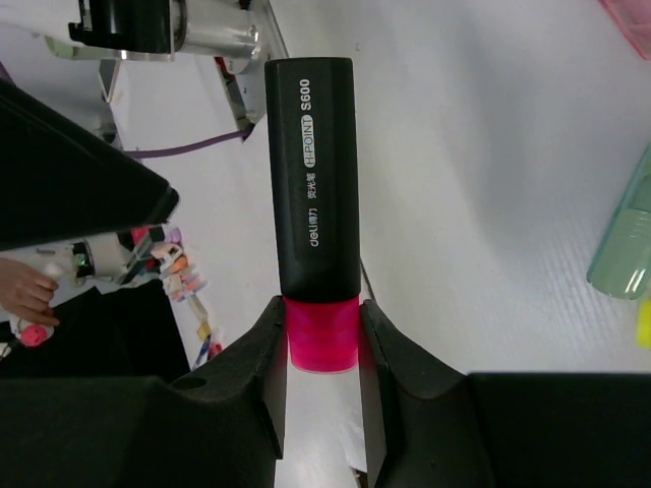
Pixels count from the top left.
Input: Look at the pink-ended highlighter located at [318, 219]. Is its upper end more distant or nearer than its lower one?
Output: nearer
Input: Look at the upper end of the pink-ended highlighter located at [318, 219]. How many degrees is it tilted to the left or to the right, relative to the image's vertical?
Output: left by 2 degrees
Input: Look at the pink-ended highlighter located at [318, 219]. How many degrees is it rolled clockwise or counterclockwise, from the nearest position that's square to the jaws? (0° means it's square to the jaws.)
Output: CCW by 1 degree
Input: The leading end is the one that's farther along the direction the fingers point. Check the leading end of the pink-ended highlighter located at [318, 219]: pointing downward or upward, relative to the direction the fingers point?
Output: up
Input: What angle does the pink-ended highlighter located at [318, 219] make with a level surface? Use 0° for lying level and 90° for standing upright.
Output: 4 degrees
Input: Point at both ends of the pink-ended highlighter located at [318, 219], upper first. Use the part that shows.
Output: [314, 58] and [322, 372]
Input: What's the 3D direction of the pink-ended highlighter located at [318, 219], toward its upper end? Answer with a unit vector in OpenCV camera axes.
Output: (-0.02, -0.92, -0.38)
